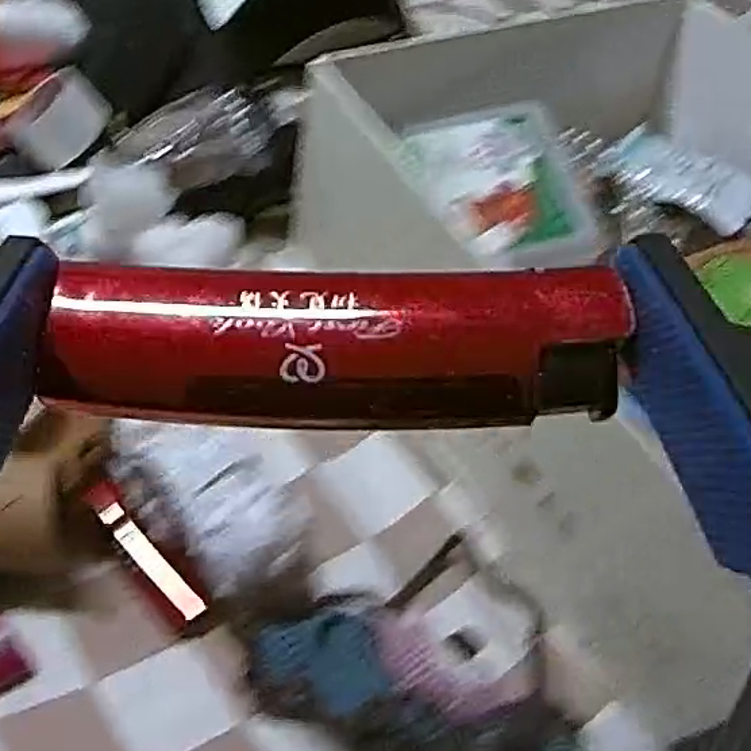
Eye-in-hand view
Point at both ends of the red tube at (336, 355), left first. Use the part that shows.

(36, 346) and (636, 335)

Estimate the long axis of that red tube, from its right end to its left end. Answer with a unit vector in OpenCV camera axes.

(-1.00, 0.03, -0.01)

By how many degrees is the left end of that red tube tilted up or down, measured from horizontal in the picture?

1° down

